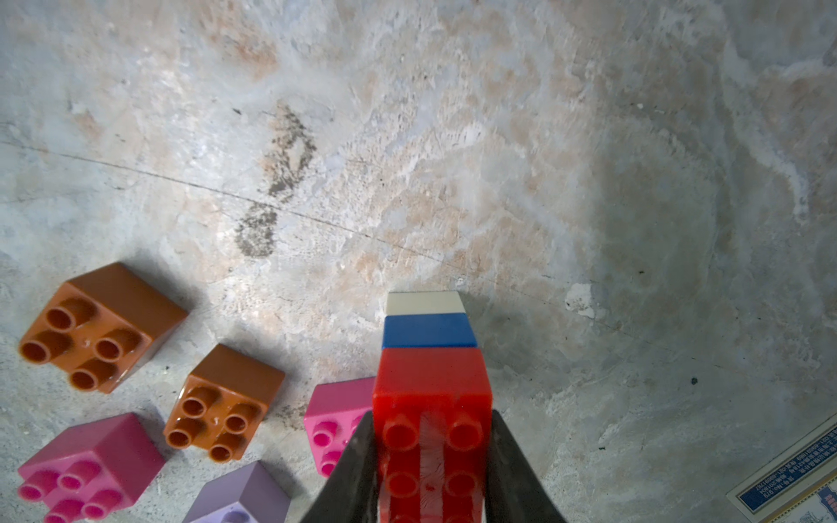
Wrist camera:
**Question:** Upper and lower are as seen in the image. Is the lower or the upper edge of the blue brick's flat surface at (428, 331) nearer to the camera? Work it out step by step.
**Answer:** Normal (right, down, forward): (0.02, -0.94, -0.34)
Result: Lower.

